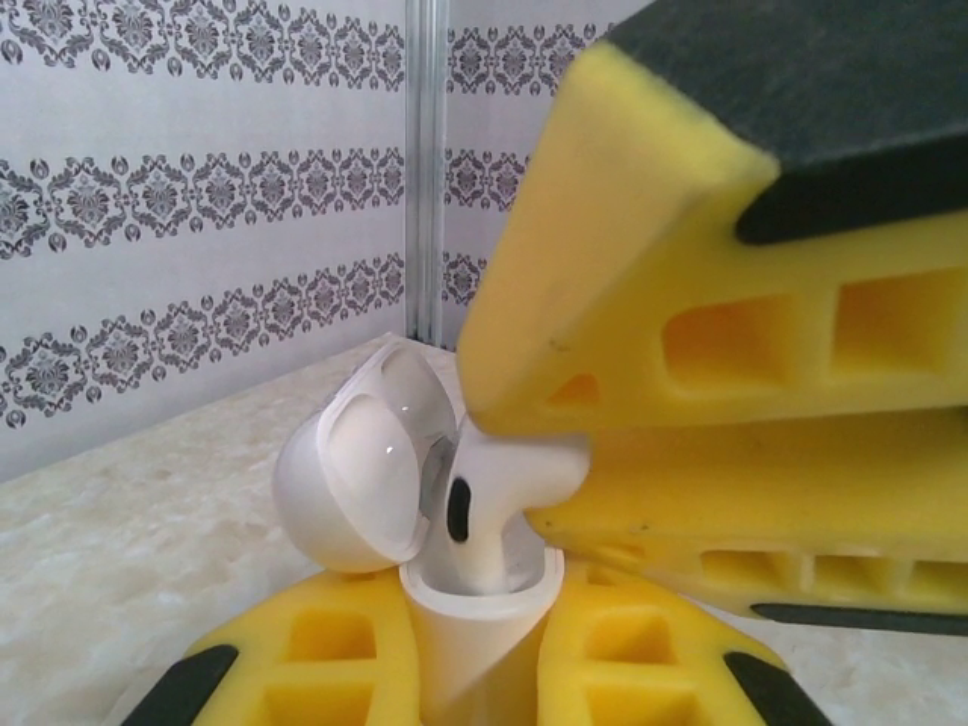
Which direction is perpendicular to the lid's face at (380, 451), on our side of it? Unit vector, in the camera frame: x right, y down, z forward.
(0.84, -0.48, -0.23)
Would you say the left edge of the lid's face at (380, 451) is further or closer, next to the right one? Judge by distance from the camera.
Closer.
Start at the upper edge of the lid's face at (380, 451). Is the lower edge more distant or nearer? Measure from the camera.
Nearer.
